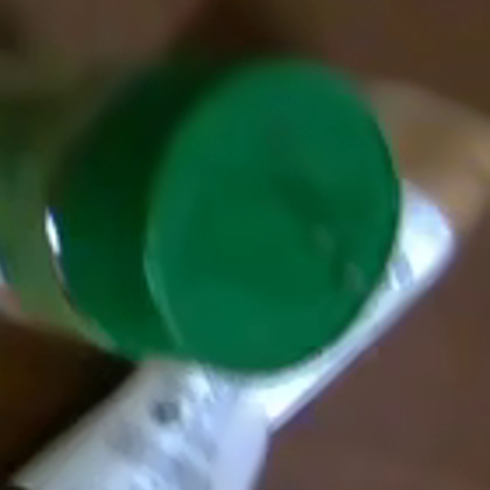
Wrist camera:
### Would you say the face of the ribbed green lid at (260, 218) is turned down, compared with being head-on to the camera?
Yep

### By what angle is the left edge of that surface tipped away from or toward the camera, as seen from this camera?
52° toward

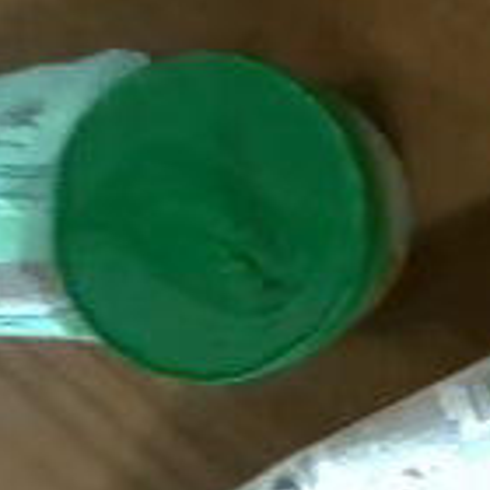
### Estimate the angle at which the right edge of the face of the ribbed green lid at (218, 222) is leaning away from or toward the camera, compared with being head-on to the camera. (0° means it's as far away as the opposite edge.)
15° toward

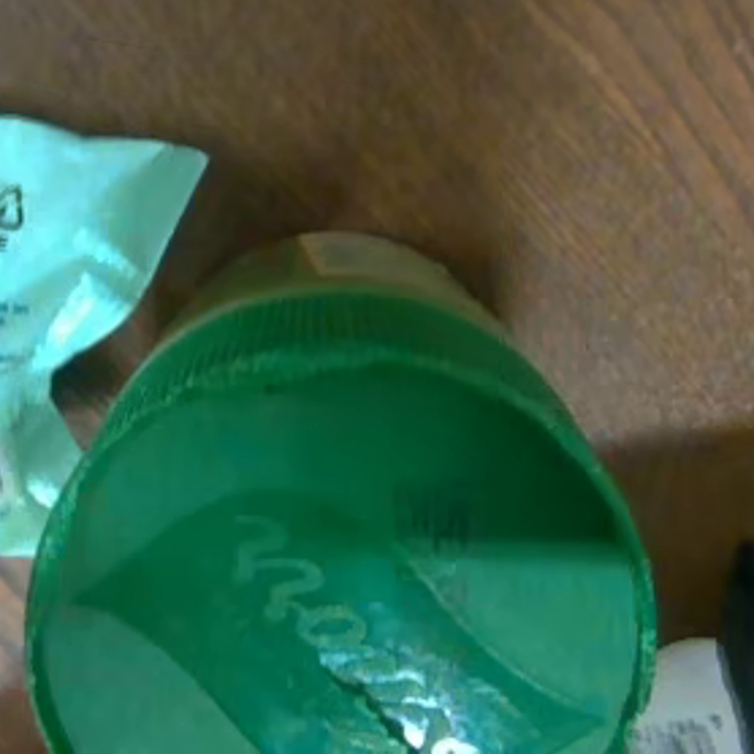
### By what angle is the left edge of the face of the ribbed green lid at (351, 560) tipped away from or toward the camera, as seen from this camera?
2° toward

